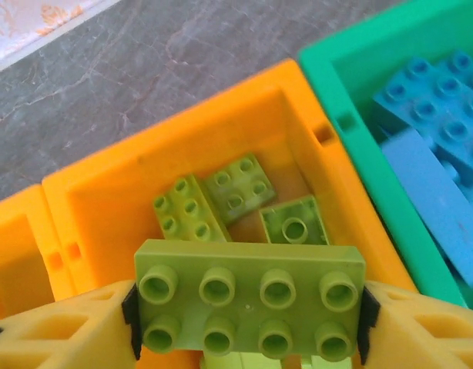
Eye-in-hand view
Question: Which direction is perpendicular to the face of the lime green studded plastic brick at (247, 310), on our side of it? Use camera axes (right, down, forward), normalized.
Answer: (-0.08, 0.17, -0.98)

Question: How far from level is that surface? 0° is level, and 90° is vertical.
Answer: 19°

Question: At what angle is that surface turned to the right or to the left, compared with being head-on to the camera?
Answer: 3° left

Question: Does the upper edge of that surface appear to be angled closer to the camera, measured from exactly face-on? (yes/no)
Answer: yes

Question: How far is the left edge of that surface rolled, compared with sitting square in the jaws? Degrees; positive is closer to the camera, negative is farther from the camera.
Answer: -2

